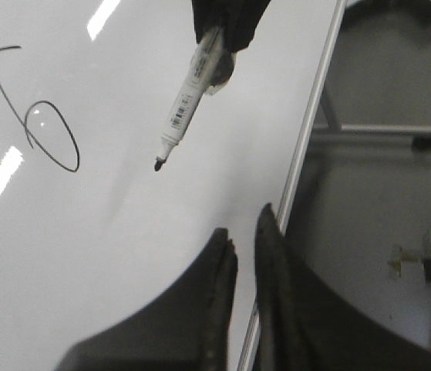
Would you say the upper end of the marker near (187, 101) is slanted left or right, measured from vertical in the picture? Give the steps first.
Ends: upper (222, 29); lower (154, 170)
Result: Right.
